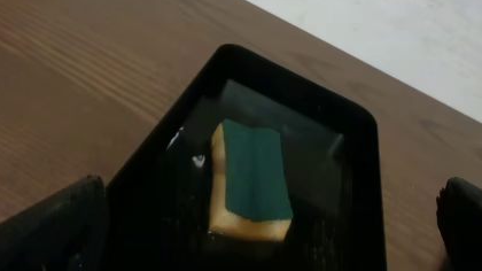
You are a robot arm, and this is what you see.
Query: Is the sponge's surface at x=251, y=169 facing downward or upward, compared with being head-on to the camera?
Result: Up.
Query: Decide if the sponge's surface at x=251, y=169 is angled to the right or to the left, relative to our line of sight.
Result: Right.
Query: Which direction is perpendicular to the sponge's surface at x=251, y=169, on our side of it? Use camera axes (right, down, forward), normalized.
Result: x=0.32, y=-0.63, z=-0.71
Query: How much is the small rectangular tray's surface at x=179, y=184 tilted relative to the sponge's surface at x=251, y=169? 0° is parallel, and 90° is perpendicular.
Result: 4 degrees.
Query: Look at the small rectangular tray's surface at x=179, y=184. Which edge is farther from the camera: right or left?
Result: Right.
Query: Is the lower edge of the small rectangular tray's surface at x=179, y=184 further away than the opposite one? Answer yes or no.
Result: No.
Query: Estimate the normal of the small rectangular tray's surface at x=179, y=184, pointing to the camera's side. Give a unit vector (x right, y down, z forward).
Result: x=0.35, y=-0.67, z=-0.66
